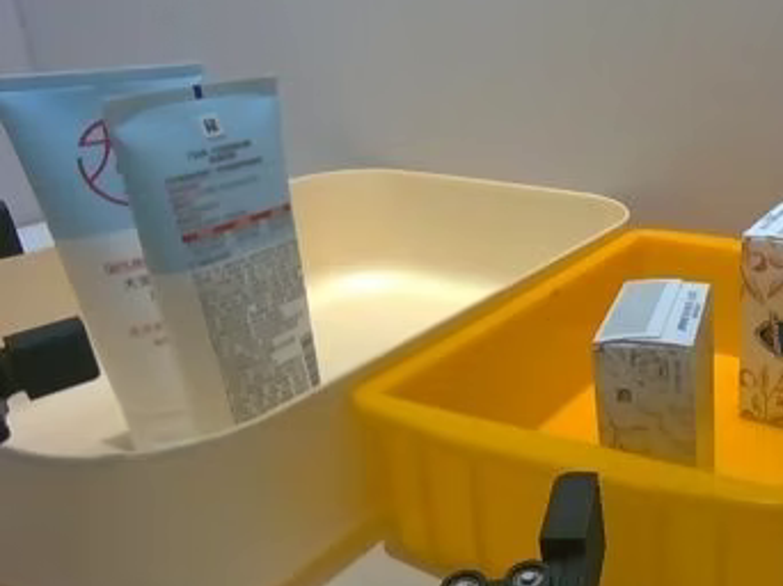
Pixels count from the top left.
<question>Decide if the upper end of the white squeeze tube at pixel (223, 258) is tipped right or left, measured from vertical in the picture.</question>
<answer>Left</answer>
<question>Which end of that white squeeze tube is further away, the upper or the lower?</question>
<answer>Lower</answer>
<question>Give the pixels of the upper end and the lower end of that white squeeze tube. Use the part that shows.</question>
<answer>(180, 86) and (265, 420)</answer>
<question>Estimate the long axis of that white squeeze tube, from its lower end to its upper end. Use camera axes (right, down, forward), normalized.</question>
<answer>x=-0.18, y=-0.96, z=-0.21</answer>
